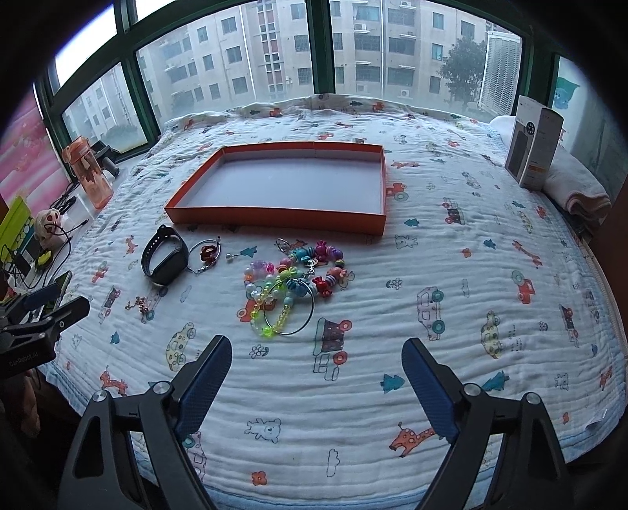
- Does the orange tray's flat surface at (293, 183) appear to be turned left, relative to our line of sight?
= yep
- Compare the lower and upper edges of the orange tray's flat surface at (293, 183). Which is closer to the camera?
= lower
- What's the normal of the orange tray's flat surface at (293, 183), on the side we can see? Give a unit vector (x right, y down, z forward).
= x=-0.08, y=-0.64, z=-0.76
